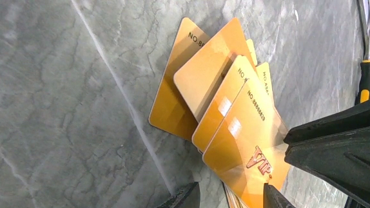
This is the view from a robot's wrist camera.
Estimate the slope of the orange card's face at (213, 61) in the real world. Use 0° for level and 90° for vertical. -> 5 degrees
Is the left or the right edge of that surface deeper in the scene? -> right
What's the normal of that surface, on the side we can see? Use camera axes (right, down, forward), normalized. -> [0.60, -0.01, -0.80]
